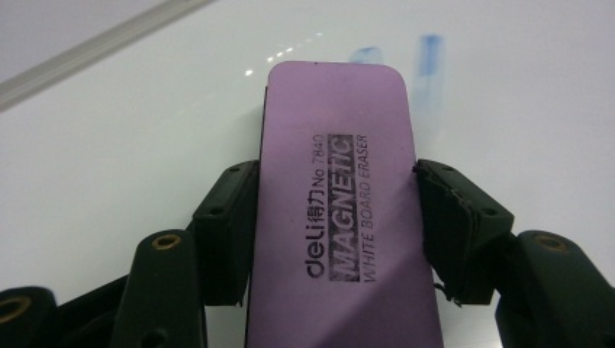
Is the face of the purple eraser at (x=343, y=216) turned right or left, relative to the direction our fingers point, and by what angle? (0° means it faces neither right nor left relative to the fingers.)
3° right.
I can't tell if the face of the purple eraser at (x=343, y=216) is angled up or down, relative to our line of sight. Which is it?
Up.
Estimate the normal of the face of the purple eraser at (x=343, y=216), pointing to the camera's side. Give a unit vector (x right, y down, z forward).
[0.04, -0.41, -0.91]
